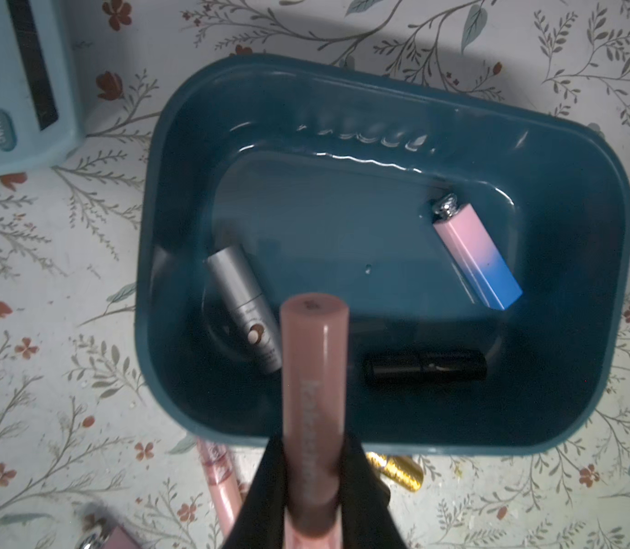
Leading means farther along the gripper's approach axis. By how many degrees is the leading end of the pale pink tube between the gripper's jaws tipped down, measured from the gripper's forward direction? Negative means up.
-72

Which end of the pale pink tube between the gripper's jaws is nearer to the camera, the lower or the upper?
the upper end

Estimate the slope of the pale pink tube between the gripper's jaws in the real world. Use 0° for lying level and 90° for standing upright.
4 deg

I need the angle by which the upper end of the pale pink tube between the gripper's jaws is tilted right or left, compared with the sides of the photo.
1 deg right

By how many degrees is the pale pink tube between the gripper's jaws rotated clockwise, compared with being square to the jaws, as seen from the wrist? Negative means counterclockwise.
1

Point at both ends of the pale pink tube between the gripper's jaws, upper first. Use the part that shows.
(314,293) and (311,538)

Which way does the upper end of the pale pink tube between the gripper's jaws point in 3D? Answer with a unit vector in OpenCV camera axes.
x=0.01, y=-0.99, z=-0.15

